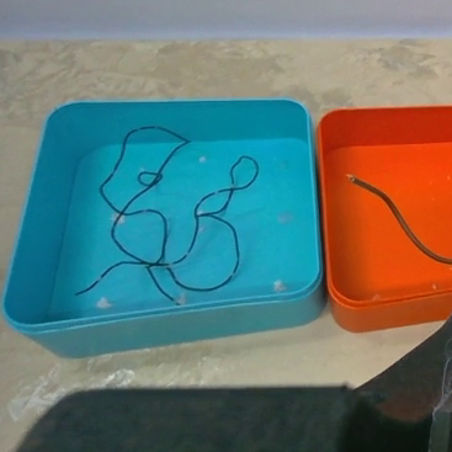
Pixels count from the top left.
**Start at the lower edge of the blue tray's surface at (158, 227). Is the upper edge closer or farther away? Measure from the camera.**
farther away

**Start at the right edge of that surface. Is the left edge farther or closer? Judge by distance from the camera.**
farther

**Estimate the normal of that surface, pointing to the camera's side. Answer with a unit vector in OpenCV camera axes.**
(-0.19, -0.48, -0.85)

